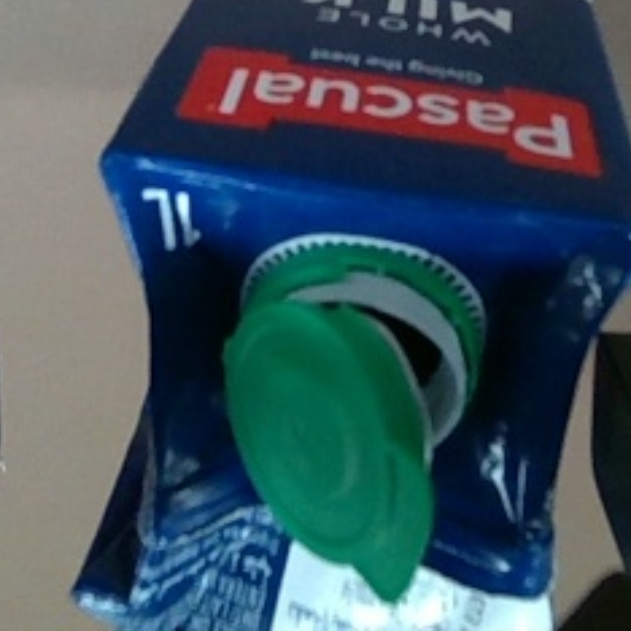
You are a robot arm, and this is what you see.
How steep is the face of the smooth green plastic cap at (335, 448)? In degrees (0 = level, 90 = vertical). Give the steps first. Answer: Normal (right, down, forward): x=-0.63, y=0.28, z=-0.72
Up: x=-0.12, y=0.62, z=-0.78
Result: 36°
